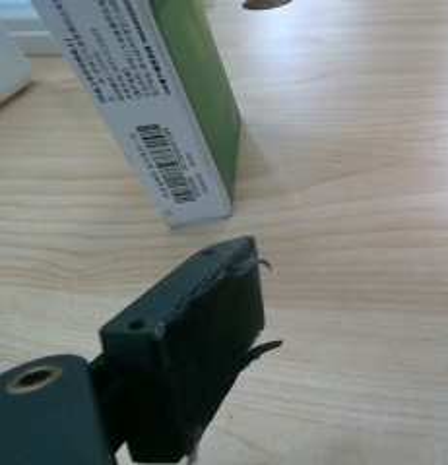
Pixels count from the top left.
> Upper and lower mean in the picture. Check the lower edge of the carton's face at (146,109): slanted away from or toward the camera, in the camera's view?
away from the camera
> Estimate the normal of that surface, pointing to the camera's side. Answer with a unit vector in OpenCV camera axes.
x=-0.03, y=0.65, z=-0.76
